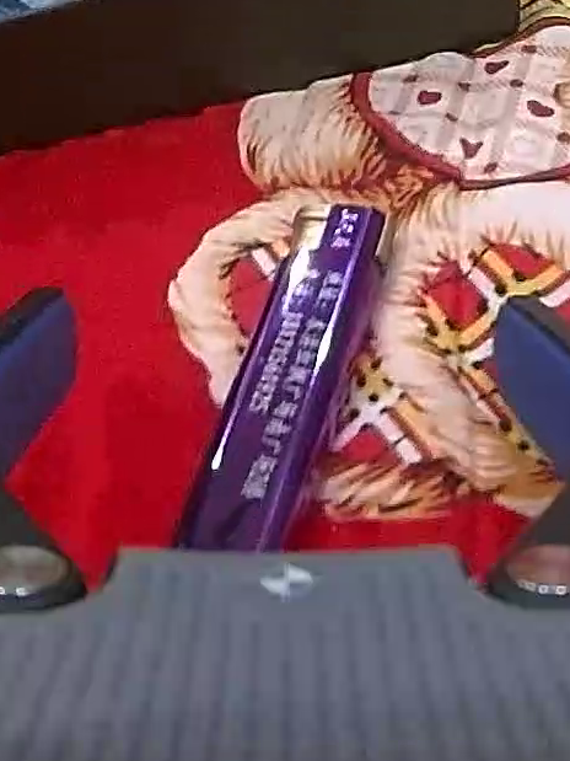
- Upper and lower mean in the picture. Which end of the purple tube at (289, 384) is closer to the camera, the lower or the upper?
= the lower end
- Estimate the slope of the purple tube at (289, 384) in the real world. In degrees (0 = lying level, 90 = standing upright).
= 0°
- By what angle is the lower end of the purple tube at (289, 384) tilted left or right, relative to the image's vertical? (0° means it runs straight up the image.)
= 20° left
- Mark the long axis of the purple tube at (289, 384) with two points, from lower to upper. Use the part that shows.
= (222, 564) and (353, 201)
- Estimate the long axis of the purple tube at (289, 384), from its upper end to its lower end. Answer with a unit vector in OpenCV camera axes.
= x=-0.30, y=0.84, z=-0.44
